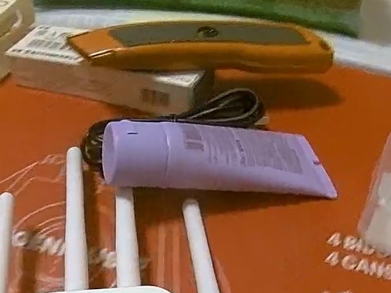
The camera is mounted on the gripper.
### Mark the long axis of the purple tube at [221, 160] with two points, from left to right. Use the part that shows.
[102, 152] and [339, 172]

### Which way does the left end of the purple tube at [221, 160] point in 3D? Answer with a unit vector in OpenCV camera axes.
x=-0.95, y=-0.07, z=-0.32

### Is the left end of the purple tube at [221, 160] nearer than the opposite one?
Yep.

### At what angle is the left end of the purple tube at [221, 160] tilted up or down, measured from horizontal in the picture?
Up by 5°.

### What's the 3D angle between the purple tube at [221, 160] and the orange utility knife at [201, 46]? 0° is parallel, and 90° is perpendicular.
13°.

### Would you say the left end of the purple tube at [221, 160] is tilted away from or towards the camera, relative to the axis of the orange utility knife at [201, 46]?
Towards.

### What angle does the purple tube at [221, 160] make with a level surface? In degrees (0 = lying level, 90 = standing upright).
16°.

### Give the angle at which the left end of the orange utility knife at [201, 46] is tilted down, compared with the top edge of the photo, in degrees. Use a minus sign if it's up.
0

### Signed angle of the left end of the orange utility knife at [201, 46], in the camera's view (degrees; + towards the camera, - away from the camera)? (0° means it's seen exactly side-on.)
8

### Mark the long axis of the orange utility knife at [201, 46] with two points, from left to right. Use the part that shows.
[68, 51] and [333, 53]

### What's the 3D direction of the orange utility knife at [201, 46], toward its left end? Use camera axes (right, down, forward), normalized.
x=-0.99, y=0.02, z=-0.11

